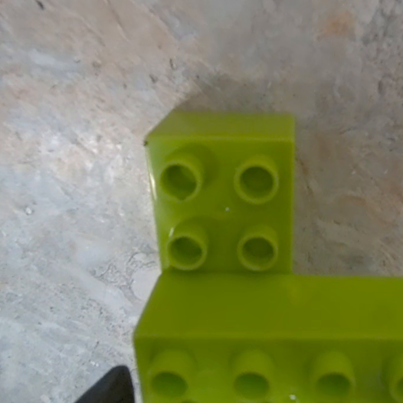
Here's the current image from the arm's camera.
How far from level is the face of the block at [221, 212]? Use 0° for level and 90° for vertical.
3°
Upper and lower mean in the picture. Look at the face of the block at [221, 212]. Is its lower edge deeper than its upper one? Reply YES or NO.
YES
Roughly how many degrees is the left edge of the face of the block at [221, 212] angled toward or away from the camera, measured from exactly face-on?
away by 10°
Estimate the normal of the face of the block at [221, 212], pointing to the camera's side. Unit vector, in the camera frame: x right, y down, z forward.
(-0.20, 0.42, -0.89)
